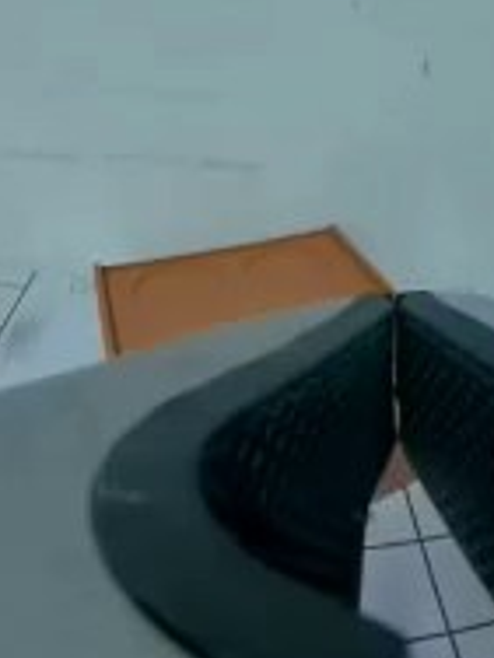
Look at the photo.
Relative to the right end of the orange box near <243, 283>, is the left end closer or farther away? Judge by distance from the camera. Closer.
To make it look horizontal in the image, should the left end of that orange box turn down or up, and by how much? Turn it up by 12°.
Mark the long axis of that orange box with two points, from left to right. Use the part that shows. <95, 310> and <381, 251>
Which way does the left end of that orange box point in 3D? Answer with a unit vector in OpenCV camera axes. x=-0.94, y=0.23, z=-0.26
